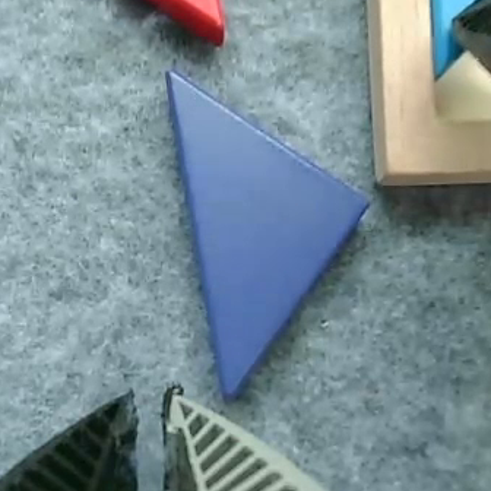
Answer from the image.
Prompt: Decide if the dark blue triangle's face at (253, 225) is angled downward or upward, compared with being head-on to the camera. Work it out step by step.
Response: Normal (right, down, forward): x=0.05, y=-0.15, z=-0.99
Result: up

